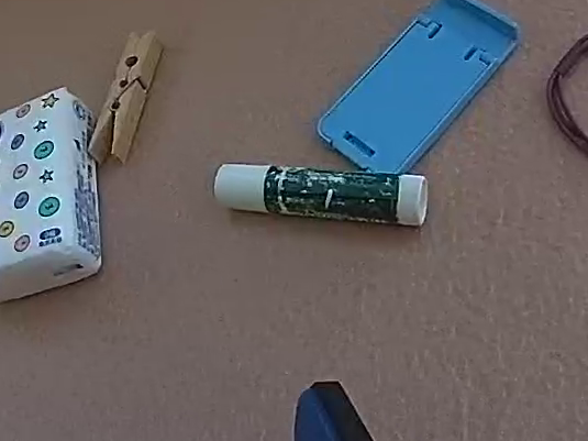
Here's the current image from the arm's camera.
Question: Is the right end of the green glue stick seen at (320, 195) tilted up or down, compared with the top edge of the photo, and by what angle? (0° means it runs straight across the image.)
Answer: 7 deg down

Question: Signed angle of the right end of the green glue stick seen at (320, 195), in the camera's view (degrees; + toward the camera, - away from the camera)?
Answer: 18

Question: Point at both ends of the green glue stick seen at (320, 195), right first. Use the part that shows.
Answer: (427, 207) and (213, 183)

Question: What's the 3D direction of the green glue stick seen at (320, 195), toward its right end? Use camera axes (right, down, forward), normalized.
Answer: [0.94, 0.12, -0.33]

